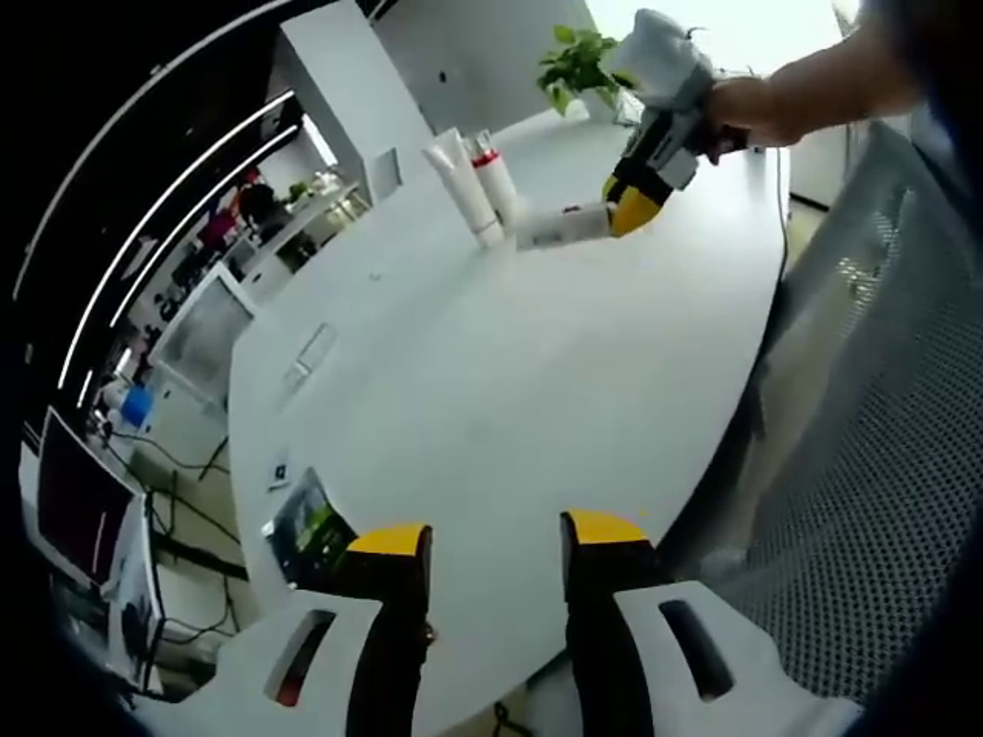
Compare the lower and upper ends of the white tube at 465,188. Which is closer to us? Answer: The upper end
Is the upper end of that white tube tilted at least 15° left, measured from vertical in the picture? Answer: Yep
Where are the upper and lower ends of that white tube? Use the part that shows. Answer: 437,135 and 493,243
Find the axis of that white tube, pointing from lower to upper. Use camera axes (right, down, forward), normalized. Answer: x=-0.40, y=-0.60, z=-0.69
